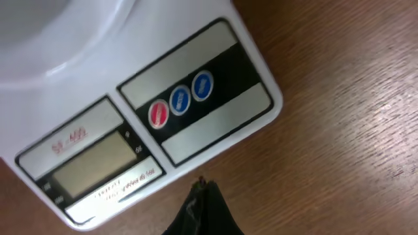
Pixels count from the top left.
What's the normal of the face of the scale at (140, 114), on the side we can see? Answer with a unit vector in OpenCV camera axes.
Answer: [0.02, 0.23, -0.97]
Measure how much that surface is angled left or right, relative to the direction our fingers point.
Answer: 2° right
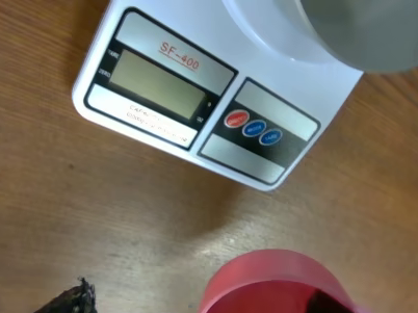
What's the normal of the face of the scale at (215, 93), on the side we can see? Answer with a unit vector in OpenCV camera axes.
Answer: [0.28, 0.49, -0.82]
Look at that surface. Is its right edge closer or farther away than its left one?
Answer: farther away
